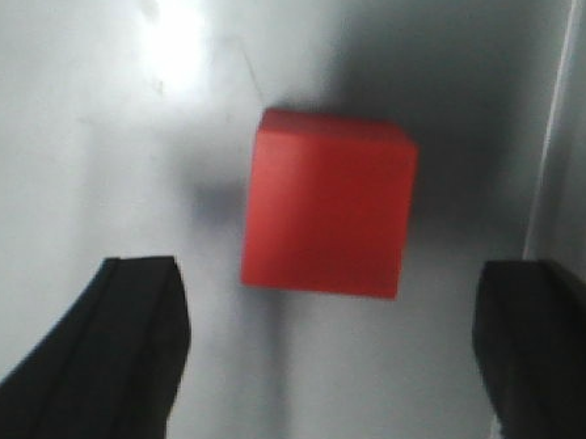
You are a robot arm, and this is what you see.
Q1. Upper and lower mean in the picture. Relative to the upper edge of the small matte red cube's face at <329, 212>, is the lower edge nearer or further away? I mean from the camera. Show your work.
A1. Normal (right, down, forward): [-0.03, 0.27, -0.96]
Result: Further away

